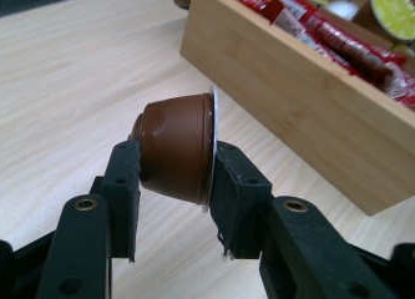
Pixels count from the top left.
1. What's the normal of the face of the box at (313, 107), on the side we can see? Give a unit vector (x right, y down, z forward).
[-0.70, 0.44, -0.56]
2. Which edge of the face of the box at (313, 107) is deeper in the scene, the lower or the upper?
Lower.
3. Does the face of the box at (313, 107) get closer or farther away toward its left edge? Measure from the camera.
Farther away.
